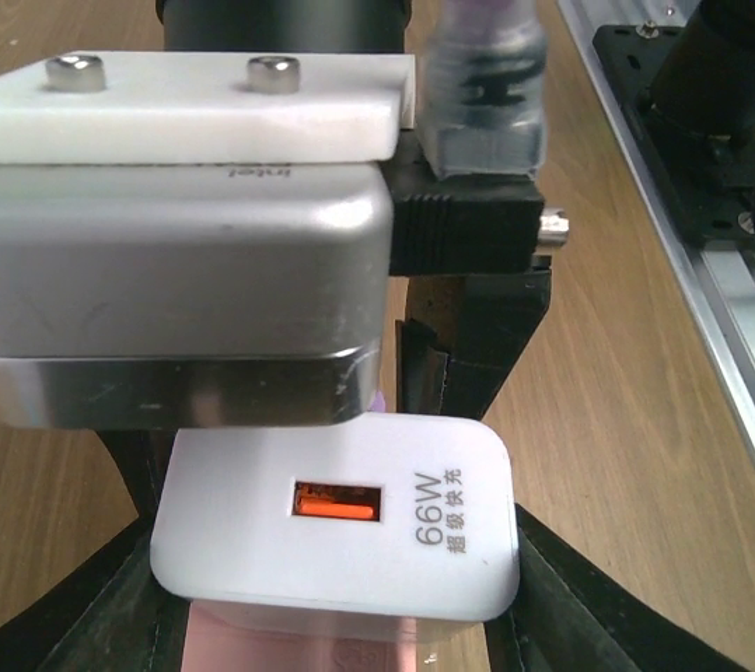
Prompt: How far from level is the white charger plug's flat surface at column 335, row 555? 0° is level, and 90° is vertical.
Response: 6 deg

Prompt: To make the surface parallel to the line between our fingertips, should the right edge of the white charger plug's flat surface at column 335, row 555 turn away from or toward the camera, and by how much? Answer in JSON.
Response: {"turn": "away", "degrees": 2}

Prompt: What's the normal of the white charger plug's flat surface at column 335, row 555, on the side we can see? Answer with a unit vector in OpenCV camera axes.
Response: x=0.02, y=-0.47, z=-0.88

